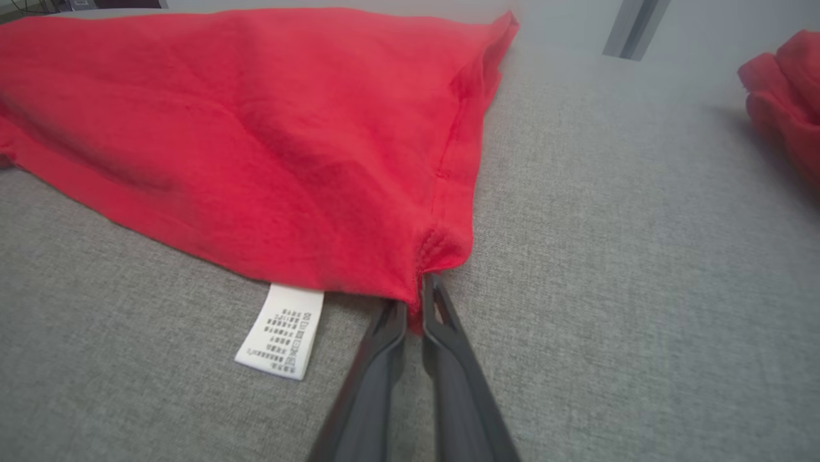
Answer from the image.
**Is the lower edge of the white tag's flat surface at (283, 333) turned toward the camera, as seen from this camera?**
yes

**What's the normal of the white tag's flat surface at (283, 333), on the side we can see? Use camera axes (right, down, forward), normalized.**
x=-0.04, y=-0.48, z=-0.87

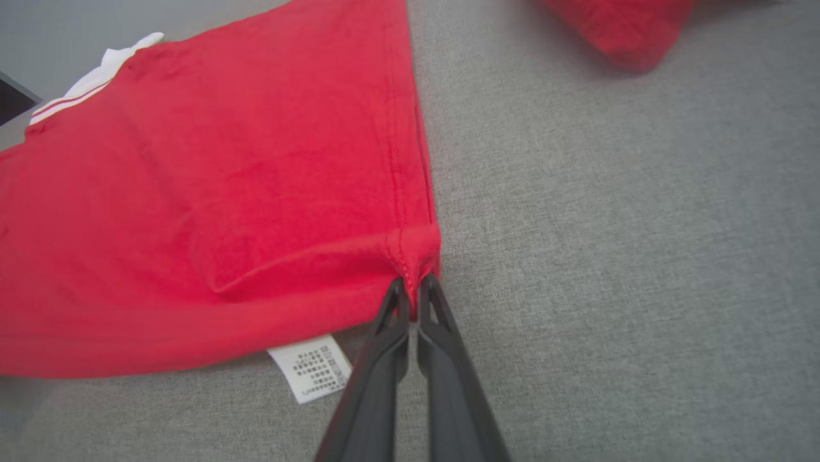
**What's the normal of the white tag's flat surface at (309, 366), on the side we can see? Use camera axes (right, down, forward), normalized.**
x=-0.22, y=-0.12, z=-0.97

